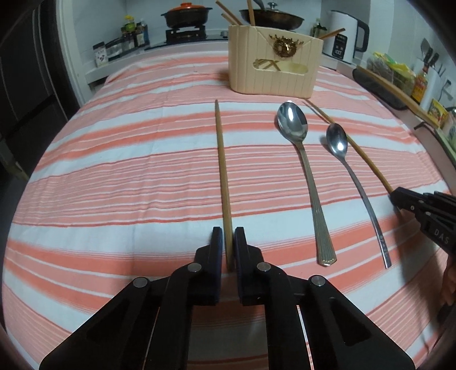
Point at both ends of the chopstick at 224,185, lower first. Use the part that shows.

231,270 and 216,99

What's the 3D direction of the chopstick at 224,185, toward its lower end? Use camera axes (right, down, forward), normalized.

x=0.08, y=0.79, z=-0.61

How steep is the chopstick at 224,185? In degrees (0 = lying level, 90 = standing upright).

1 deg.

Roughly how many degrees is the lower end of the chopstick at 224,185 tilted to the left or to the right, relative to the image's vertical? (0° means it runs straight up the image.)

Right by 5 deg.

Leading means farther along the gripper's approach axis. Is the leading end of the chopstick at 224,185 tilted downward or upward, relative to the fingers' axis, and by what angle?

Up by 38 deg.

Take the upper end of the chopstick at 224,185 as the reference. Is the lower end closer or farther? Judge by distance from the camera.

Closer.

